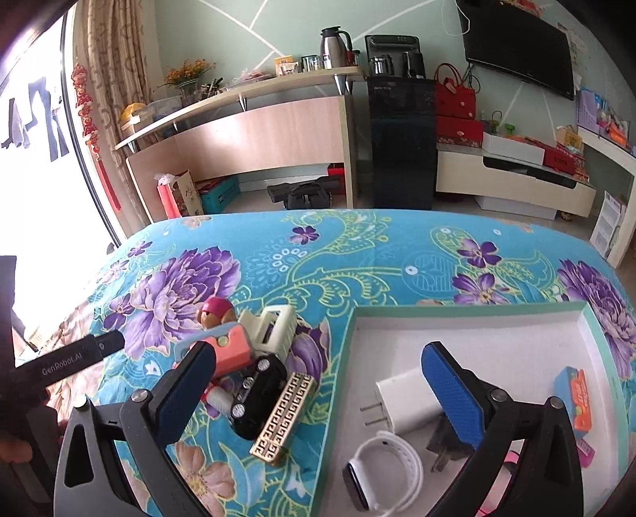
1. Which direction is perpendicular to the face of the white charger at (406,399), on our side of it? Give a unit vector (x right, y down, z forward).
x=-0.16, y=-0.79, z=-0.60
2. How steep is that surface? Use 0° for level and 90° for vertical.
2°
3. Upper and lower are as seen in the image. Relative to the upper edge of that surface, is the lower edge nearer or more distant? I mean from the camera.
nearer
